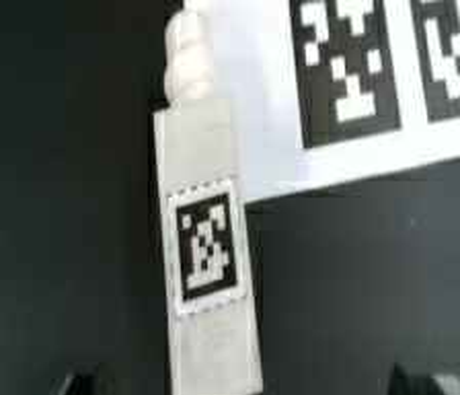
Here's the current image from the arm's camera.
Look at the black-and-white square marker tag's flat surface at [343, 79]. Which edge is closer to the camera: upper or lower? The lower edge
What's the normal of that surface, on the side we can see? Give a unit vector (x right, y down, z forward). x=0.00, y=-0.26, z=-0.97
